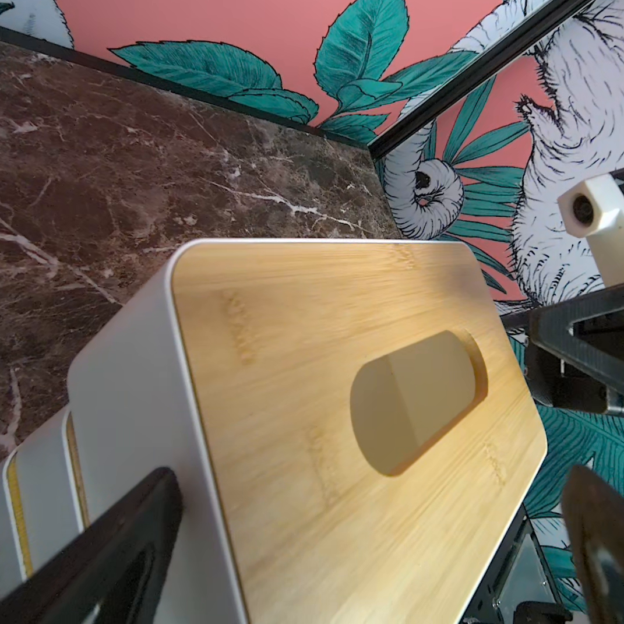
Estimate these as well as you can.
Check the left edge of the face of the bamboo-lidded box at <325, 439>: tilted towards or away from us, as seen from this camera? Towards us
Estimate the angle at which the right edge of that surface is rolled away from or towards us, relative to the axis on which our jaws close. 46° away from us
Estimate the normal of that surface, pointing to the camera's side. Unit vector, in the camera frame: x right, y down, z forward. [0.64, -0.34, -0.69]
